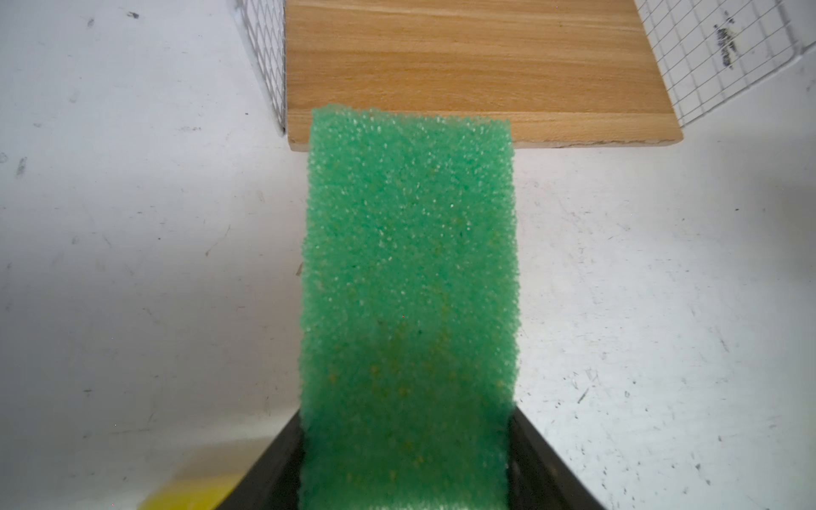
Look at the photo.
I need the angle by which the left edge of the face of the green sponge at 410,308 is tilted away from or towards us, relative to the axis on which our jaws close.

Towards us by 8 degrees

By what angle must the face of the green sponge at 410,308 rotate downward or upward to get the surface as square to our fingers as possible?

Turn it downward by 36 degrees

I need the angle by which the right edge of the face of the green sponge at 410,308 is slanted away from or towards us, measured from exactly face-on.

Away from us by 10 degrees

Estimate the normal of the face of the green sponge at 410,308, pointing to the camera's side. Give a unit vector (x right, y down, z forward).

x=0.16, y=-0.15, z=-0.98

